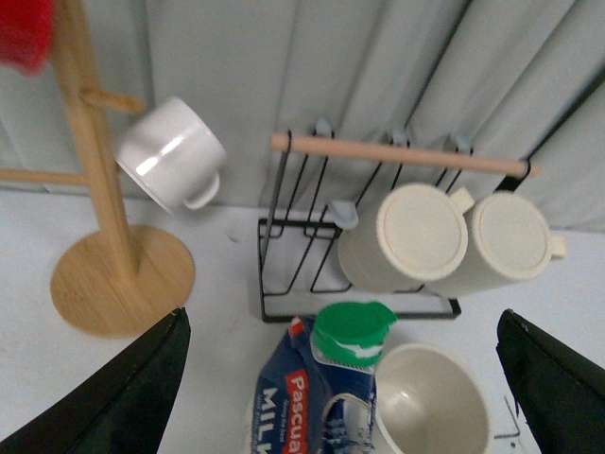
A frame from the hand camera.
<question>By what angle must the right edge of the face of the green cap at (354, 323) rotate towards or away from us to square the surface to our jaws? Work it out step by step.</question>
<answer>Normal (right, down, forward): [-0.04, -0.92, -0.38]
Line between the fingertips: [1.00, 0.02, 0.02]
Result: Turn it away from us by 4°.</answer>
